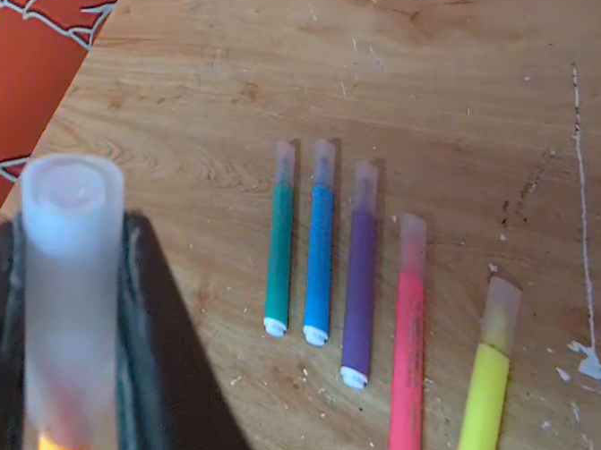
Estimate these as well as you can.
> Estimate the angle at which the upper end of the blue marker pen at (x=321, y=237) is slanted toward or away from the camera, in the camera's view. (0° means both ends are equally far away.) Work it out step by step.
Ends: upper (x=325, y=140); lower (x=316, y=346)
Axis, lower to upper (right, down, forward): [0.14, -0.89, 0.44]
Result: away from the camera by 26°
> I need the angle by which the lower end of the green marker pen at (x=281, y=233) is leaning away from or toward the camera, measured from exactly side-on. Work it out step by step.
Ends: lower (x=276, y=337); upper (x=287, y=140)
Axis, upper to lower (right, down, forward): [-0.10, 0.89, -0.45]
Result: toward the camera by 26°
